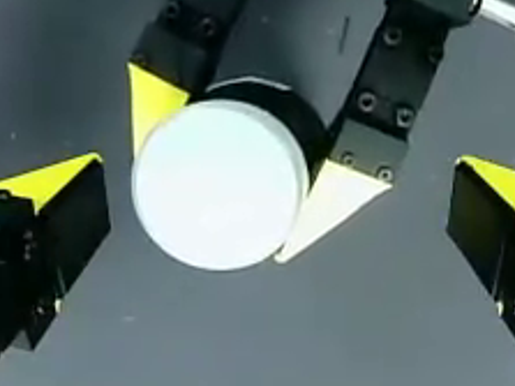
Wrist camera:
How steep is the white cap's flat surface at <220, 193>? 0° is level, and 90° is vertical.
3 degrees.
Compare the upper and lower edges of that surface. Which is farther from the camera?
Lower.
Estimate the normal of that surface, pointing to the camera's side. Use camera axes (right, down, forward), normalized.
[-0.07, 0.15, -0.99]
